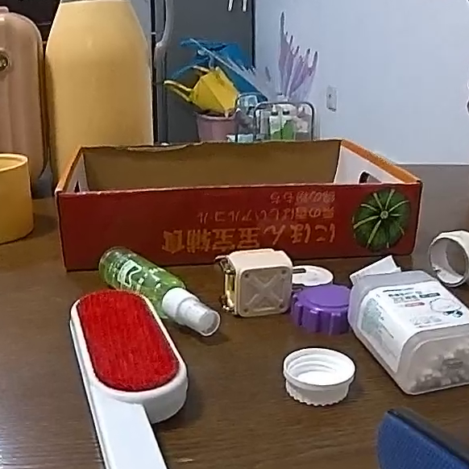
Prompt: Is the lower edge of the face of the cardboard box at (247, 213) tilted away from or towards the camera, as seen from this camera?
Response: away

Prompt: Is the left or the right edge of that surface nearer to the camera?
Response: left

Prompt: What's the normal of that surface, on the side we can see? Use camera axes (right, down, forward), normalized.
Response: [0.16, 0.36, -0.92]

